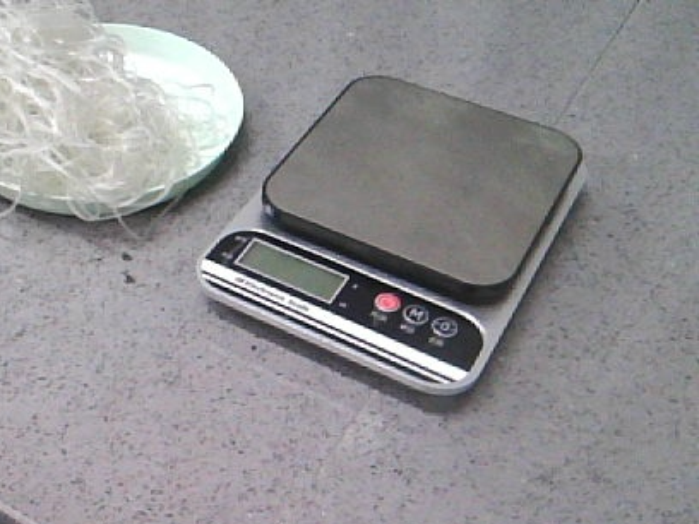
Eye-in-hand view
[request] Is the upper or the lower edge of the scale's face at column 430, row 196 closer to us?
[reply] Lower.
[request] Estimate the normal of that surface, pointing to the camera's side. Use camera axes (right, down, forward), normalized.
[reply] x=0.16, y=-0.71, z=-0.68
